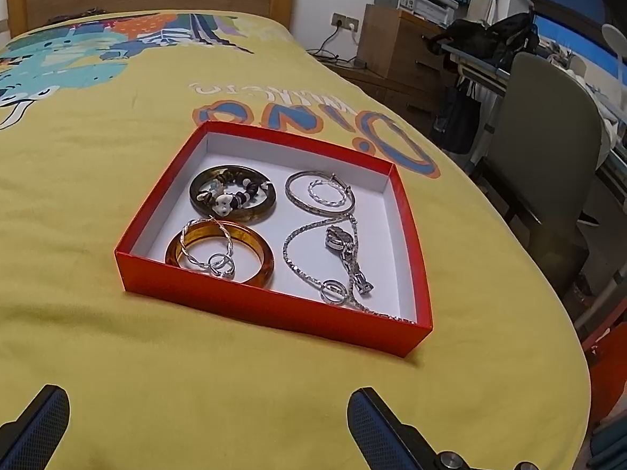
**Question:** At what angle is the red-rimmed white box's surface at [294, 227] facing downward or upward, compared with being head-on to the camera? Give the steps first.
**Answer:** Normal (right, down, forward): [0.28, -0.71, -0.65]
Result: 48° up

